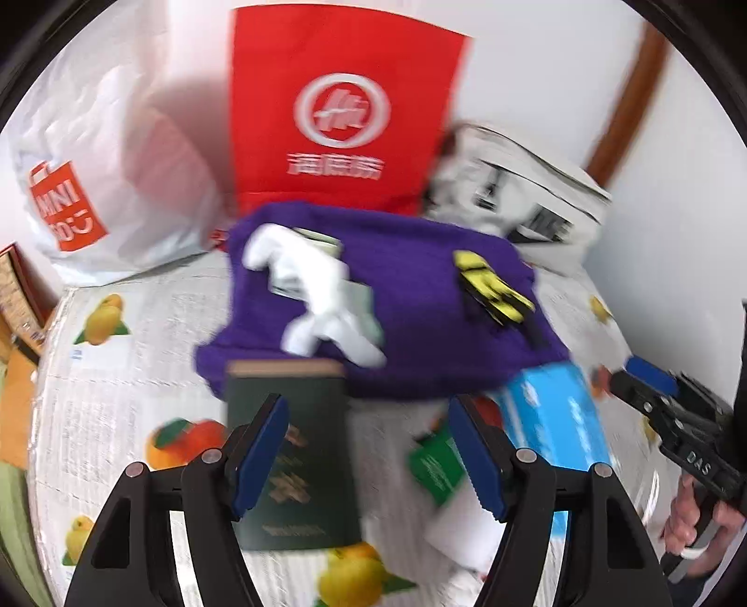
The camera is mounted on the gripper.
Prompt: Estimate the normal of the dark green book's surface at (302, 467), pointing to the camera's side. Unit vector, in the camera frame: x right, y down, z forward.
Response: x=0.22, y=-0.60, z=-0.77

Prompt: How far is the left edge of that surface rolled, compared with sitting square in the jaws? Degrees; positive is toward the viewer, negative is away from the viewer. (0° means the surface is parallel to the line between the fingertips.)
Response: 11

